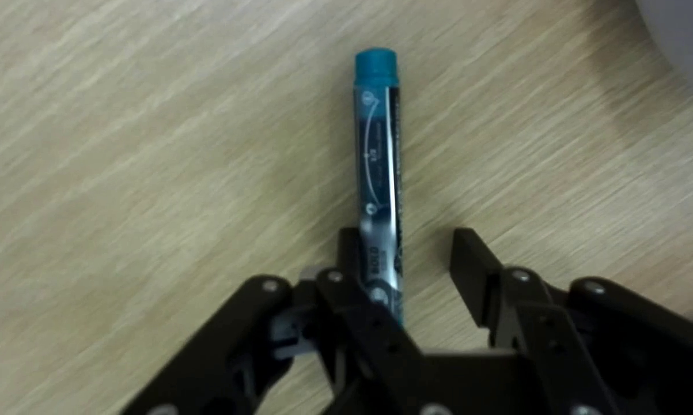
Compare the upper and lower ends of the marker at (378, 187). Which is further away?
Lower
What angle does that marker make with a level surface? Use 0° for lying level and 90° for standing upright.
6°
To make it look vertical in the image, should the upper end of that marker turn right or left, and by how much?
Turn it right by 1°
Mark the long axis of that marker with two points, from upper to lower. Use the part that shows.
(376, 48) and (380, 322)
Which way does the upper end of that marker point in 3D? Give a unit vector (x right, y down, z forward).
[-0.03, -0.98, -0.17]
